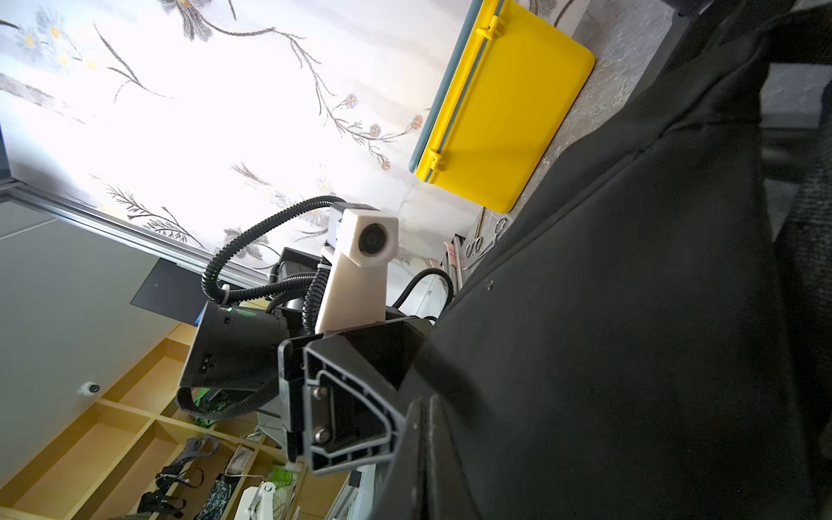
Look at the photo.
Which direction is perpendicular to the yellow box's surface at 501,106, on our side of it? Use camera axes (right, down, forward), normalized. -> x=-0.07, y=0.53, z=-0.85
